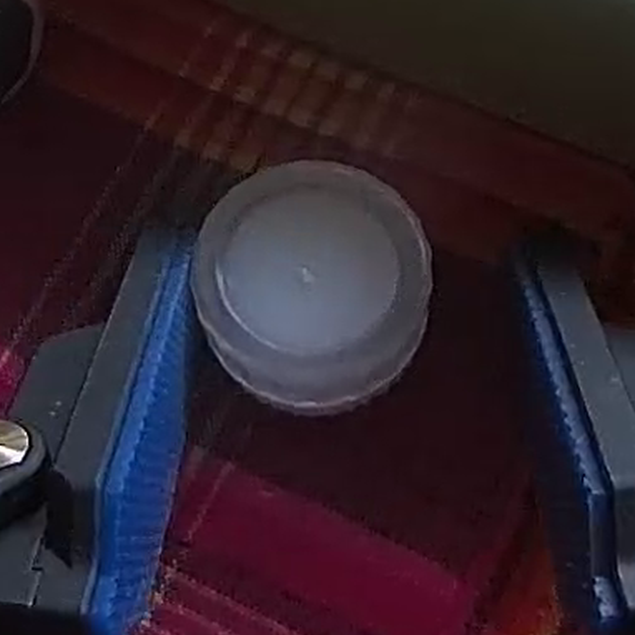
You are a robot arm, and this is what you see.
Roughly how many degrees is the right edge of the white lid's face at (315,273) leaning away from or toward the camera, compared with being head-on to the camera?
4° toward
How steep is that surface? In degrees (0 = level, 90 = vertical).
6°
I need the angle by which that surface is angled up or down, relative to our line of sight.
18° up
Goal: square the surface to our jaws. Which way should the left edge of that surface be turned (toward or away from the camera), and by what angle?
turn it 3° toward the camera
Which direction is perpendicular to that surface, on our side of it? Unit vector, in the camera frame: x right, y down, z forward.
x=-0.06, y=-0.26, z=-0.96
